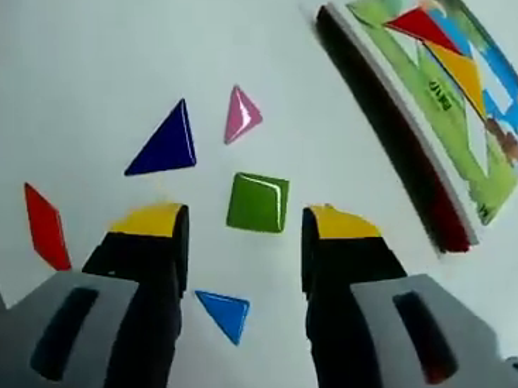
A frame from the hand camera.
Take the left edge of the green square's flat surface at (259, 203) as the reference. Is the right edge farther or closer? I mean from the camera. Farther
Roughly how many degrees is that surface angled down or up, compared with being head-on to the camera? Up by 6°
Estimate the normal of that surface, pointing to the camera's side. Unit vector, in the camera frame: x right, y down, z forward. (0.18, -0.14, -0.97)
